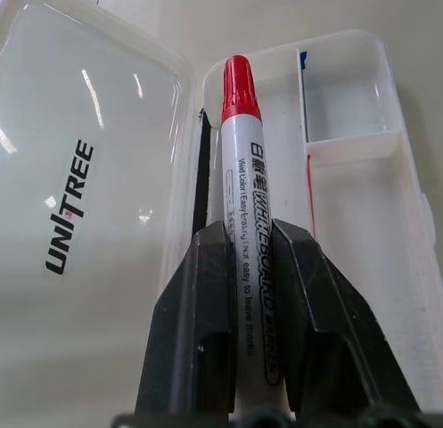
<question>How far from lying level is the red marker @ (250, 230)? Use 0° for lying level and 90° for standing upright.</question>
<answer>2 degrees.</answer>
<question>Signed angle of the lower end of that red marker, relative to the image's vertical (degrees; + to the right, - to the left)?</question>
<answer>4</answer>
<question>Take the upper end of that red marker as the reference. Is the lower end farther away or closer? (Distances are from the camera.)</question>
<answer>Closer.</answer>
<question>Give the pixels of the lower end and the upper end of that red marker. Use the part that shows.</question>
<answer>(263, 414) and (236, 55)</answer>
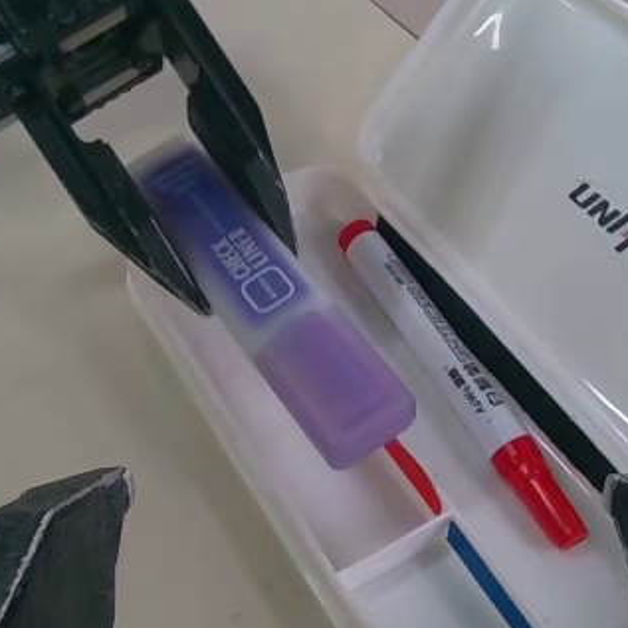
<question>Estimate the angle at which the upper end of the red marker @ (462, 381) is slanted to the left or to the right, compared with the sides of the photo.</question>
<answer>35 degrees to the left.</answer>
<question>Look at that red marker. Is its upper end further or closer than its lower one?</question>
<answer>Further.</answer>
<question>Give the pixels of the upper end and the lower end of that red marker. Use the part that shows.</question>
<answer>(350, 223) and (577, 544)</answer>
